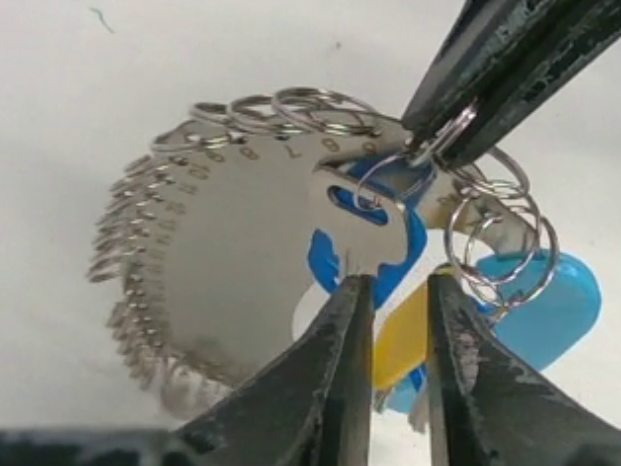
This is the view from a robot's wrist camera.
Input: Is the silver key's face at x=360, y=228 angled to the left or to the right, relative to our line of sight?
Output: to the left
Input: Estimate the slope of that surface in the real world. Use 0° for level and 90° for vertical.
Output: 81 degrees
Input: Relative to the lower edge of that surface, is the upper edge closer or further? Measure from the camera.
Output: closer
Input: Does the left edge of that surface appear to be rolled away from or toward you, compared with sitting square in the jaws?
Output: away from me
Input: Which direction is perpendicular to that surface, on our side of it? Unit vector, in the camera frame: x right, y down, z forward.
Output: [-0.56, 0.56, -0.61]
